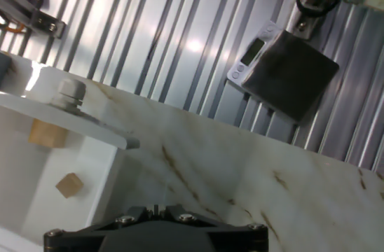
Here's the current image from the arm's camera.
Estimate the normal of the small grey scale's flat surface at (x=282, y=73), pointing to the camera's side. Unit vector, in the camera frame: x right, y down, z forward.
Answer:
(0.00, -0.05, -1.00)
